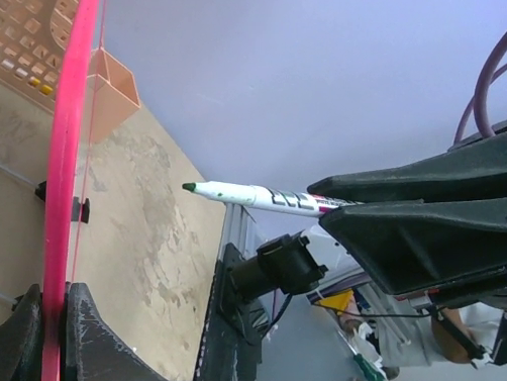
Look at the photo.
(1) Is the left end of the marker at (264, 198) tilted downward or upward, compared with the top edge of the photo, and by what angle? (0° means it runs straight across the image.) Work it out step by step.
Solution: Ends: left (182, 186); right (357, 211)
Result: 8 degrees upward
